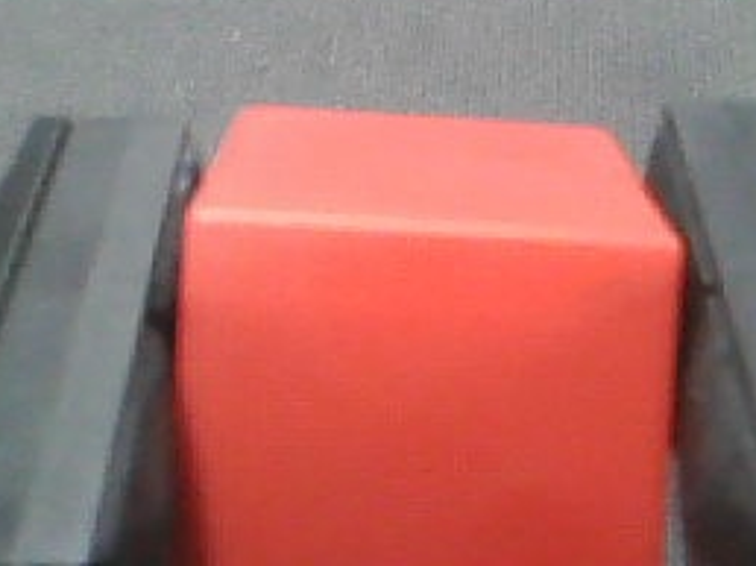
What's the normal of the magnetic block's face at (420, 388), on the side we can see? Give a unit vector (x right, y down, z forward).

x=-0.01, y=0.35, z=-0.94

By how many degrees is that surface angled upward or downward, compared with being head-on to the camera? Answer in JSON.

{"direction": "down", "degrees": 24}

